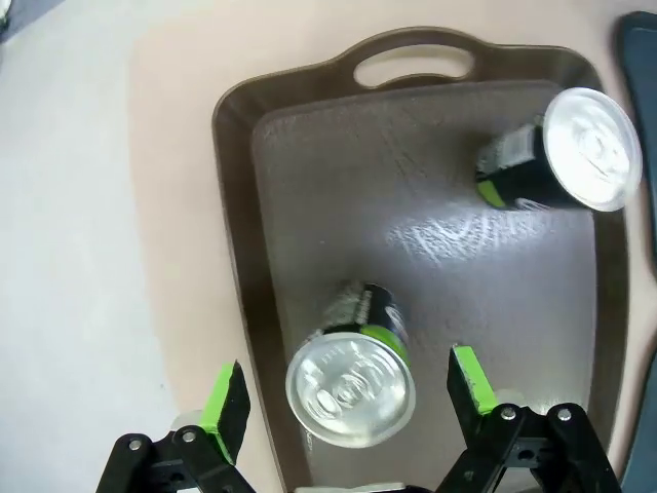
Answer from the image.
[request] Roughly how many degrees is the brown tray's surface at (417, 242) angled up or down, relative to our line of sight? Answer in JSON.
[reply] {"direction": "down", "degrees": 5}
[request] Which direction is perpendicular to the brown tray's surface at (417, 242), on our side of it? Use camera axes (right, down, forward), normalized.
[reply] [-0.12, 0.10, -0.99]
